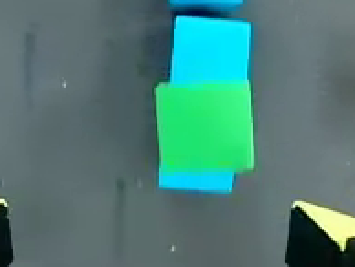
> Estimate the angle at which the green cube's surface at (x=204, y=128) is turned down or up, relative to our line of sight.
Down by 7 degrees
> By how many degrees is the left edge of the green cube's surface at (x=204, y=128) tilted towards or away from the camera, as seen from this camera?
Towards the camera by 4 degrees
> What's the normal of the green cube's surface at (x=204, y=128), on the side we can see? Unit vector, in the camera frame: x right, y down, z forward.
[0.01, 0.13, -0.99]
